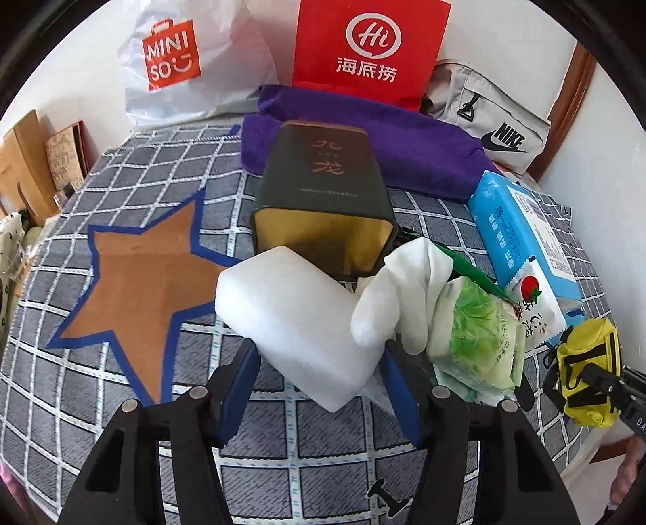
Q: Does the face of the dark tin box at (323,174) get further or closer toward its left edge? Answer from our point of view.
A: closer
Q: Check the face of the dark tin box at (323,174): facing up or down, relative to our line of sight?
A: up
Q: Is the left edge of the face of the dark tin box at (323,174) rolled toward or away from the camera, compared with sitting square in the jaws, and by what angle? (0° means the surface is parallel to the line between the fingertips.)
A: toward by 6°
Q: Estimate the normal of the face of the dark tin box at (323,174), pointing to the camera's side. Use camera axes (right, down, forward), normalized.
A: x=0.13, y=-0.58, z=-0.81
